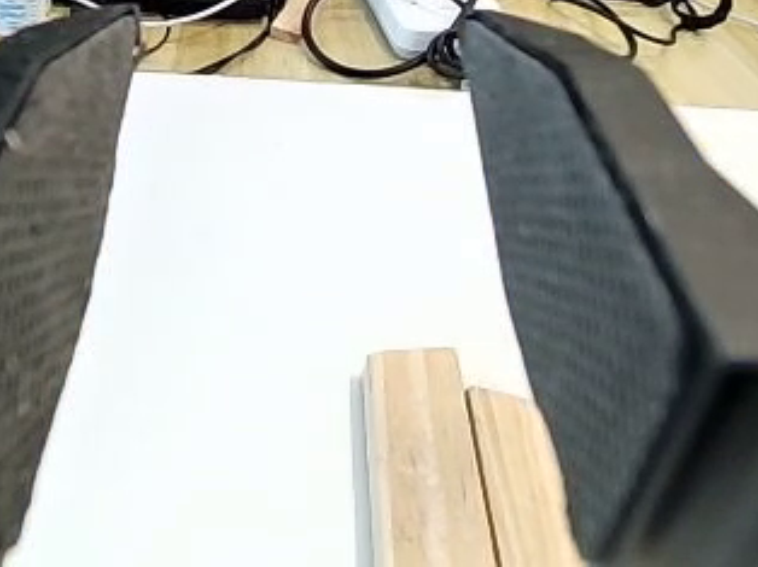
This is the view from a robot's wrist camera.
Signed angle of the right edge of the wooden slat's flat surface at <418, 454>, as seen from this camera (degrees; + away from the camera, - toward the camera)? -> 12
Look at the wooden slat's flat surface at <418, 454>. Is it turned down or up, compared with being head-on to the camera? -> Up.
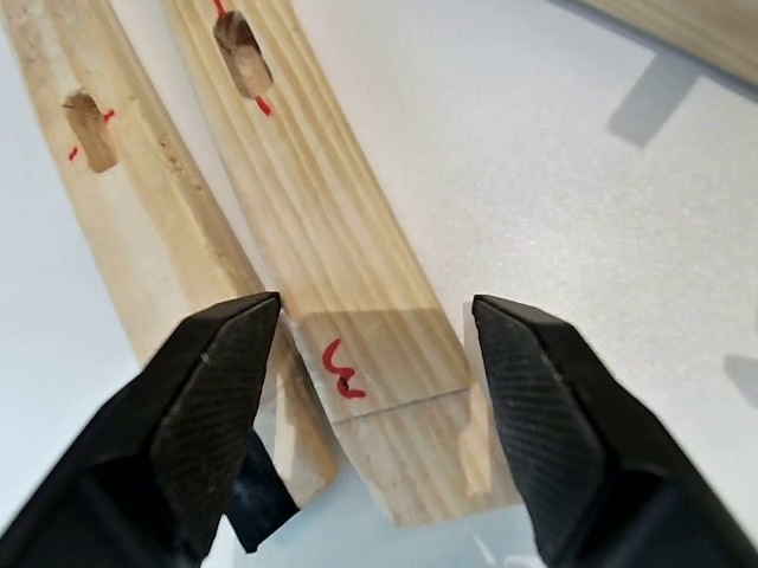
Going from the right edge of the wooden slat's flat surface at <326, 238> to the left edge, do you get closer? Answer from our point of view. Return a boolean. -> False
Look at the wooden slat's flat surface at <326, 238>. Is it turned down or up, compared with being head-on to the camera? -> Up.
